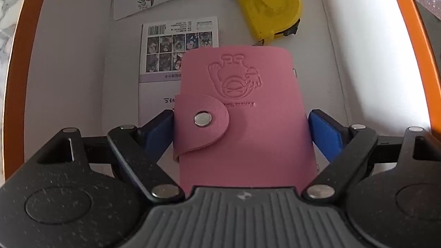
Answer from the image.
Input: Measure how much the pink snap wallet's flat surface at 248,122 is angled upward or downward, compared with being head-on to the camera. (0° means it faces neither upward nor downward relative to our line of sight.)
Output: upward by 22°
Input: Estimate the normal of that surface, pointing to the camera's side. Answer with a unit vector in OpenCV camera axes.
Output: (-0.05, -0.36, -0.93)
